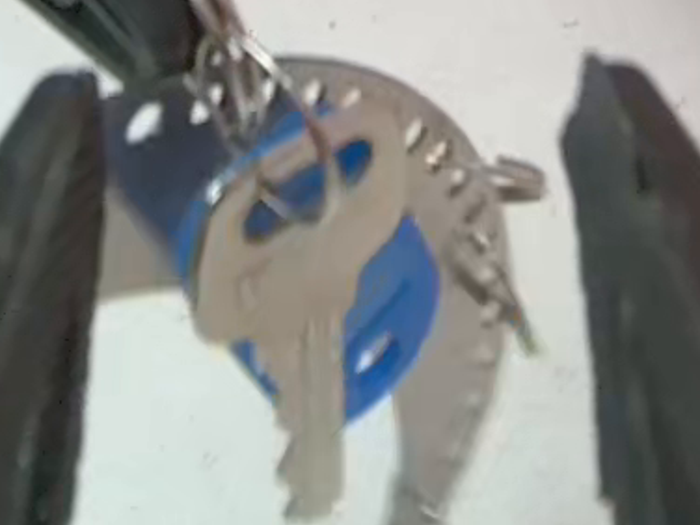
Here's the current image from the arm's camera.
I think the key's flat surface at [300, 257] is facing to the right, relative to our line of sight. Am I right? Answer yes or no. Yes
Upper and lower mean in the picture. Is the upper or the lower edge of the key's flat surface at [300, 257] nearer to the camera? Upper
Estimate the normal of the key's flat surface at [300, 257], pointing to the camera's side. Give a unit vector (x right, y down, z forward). (0.42, 0.52, -0.74)
